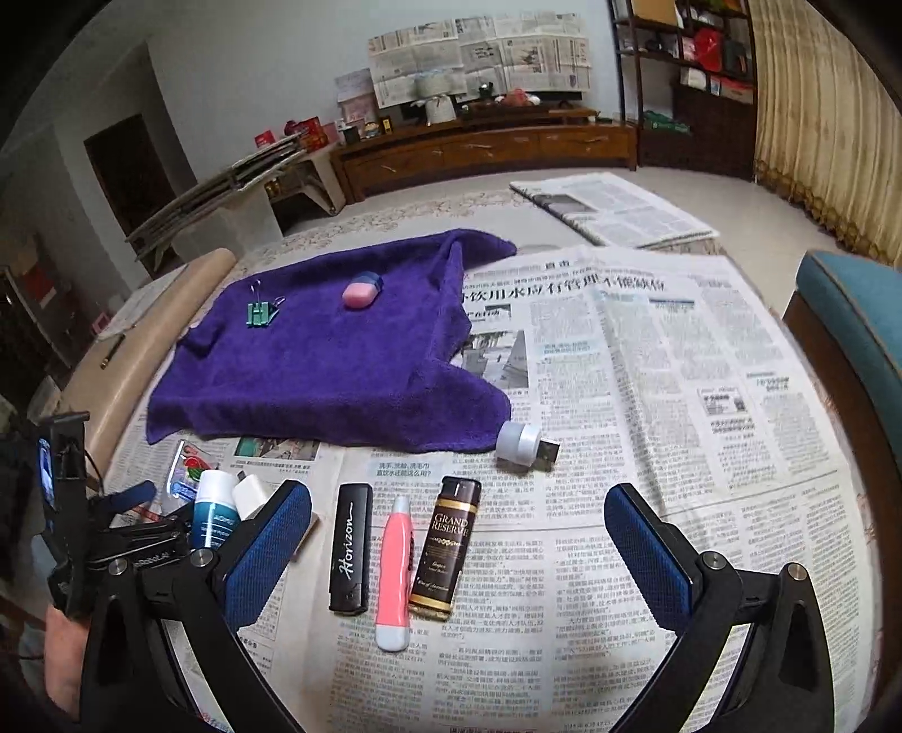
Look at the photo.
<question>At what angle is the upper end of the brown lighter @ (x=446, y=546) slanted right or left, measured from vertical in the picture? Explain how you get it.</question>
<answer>Ends: upper (x=466, y=477); lower (x=425, y=613)
Result: right by 17 degrees</answer>
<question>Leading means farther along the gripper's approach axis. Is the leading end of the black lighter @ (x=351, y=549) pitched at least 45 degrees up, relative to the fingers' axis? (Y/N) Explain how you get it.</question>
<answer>Ends: upper (x=356, y=482); lower (x=349, y=615)
Axis, lower to upper (right, down, forward): (-0.05, -0.72, 0.69)
Fingers: (0.02, -0.20, 0.98)
Result: N</answer>
